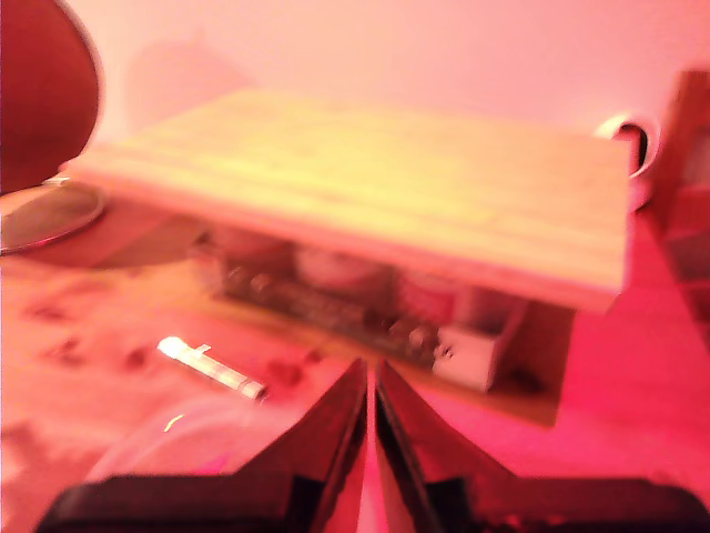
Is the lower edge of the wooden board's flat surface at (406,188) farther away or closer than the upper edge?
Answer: Closer.
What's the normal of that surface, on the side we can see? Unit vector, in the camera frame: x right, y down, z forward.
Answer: [-0.01, -0.83, -0.56]
